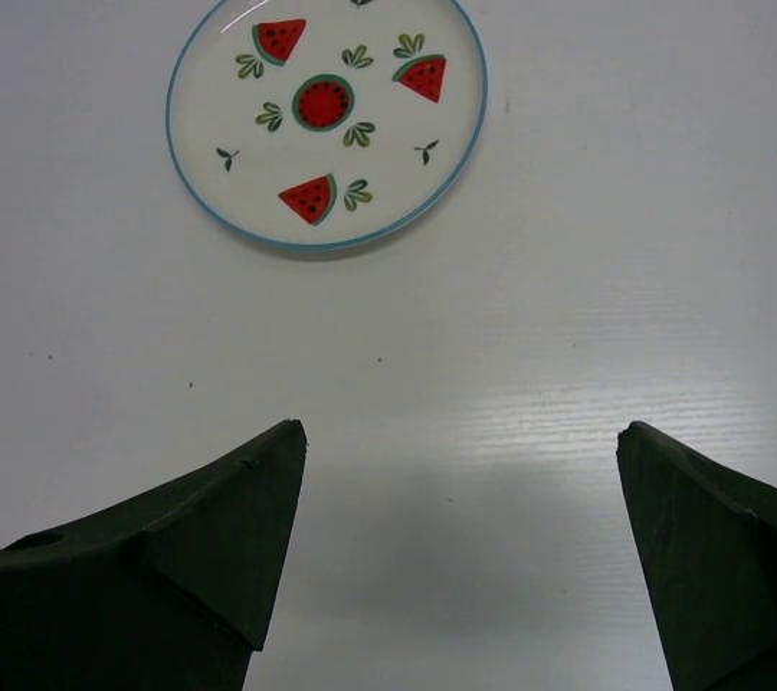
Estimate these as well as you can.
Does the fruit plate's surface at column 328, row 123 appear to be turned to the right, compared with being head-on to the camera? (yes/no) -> no
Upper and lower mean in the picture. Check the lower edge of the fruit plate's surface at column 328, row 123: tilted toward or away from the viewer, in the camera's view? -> toward
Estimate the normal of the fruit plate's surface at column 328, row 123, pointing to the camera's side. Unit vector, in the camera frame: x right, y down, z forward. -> [-0.21, -0.22, -0.95]
